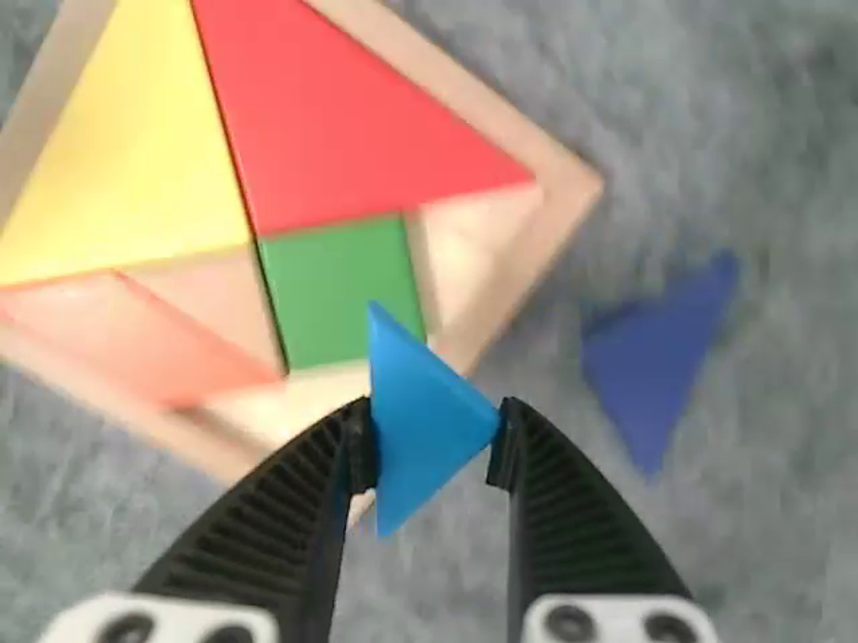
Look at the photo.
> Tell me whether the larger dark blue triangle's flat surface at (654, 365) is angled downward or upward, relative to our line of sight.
downward
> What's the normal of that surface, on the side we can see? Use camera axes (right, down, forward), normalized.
x=0.06, y=0.30, z=-0.95
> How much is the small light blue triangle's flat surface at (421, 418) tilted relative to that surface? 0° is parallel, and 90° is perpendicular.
8 deg
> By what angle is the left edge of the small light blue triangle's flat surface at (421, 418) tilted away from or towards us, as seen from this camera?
6 deg away from us
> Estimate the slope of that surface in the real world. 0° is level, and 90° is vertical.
7 deg
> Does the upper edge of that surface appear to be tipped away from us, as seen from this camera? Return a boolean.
false
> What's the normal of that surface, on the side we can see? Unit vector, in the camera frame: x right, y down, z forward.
x=-0.08, y=0.34, z=-0.94
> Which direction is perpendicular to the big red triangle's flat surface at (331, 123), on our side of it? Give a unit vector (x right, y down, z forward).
x=0.02, y=0.25, z=-0.97
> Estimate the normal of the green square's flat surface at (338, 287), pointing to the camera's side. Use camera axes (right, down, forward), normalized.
x=0.01, y=0.24, z=-0.97
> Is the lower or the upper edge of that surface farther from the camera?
the lower edge
